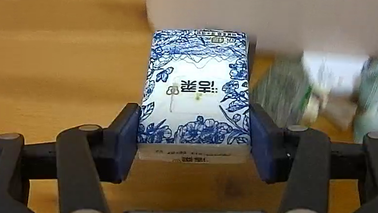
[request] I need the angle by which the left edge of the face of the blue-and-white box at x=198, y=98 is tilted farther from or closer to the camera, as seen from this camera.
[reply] 0 degrees
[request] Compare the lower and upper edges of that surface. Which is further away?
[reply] upper
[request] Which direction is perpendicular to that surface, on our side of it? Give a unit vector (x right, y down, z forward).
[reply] x=-0.03, y=-0.48, z=-0.87
